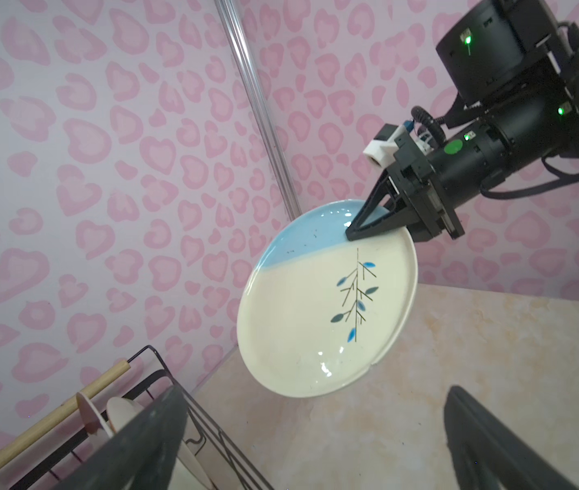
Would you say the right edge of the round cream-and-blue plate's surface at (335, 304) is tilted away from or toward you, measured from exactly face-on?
toward me
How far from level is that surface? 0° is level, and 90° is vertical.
27°
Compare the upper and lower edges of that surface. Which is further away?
the upper edge
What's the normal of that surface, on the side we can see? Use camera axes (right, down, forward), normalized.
x=-0.58, y=-0.54, z=-0.61
